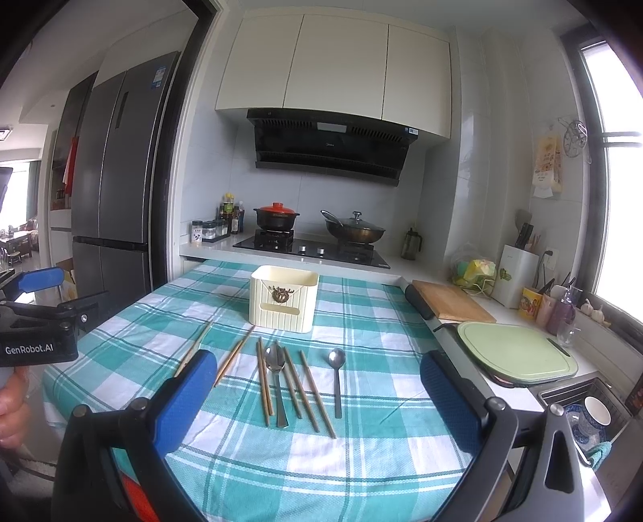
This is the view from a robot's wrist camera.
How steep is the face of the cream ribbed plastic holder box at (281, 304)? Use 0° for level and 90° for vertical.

89°

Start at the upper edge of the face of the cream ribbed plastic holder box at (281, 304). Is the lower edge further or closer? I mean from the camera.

Further

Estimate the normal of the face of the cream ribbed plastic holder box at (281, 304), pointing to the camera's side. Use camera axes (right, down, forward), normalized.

[-0.05, 0.24, -0.97]

